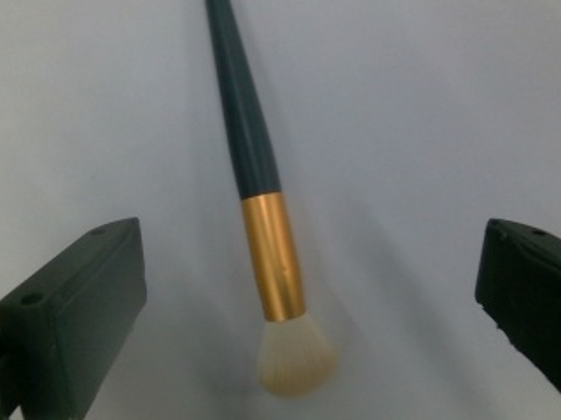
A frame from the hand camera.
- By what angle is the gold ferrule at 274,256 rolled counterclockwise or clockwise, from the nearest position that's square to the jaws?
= CCW by 12°
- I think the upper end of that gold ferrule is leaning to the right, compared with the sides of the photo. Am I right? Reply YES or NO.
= NO
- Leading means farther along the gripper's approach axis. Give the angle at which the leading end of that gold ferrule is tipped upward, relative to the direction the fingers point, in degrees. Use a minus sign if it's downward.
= 68
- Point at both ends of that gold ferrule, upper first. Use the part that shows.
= 263,194 and 286,319
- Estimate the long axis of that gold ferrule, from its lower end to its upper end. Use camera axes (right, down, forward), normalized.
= [-0.18, -0.98, 0.06]
